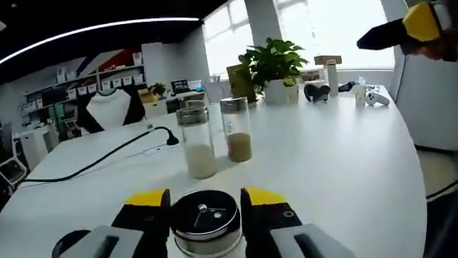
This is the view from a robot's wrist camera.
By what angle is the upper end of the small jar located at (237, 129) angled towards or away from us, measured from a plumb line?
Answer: Away by 1°.
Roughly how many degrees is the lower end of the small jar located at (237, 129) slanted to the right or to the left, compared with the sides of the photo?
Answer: Right by 7°.
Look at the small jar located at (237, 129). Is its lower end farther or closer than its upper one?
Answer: Farther.
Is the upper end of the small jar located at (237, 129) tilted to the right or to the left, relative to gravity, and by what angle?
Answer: Left by 1°.
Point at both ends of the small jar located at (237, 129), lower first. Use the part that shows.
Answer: (240, 161) and (232, 97)
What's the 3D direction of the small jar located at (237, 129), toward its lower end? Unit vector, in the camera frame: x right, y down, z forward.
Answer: (0.13, 0.95, 0.28)
